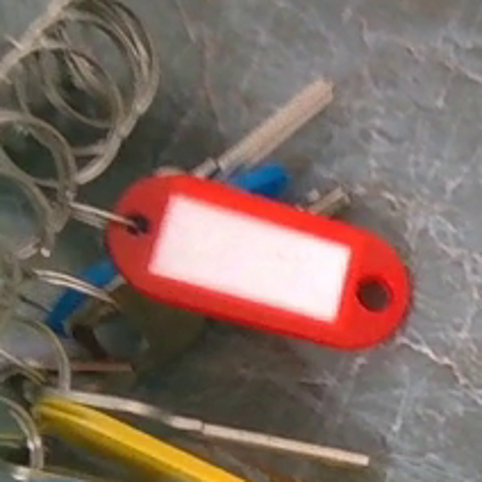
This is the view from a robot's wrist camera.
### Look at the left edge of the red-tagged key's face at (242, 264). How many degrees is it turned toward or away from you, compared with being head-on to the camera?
7° away

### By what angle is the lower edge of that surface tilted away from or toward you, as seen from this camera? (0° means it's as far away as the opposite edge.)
7° toward

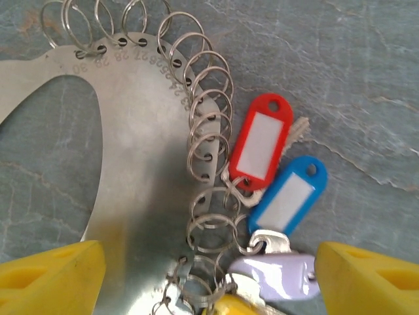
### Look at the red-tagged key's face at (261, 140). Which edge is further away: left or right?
right

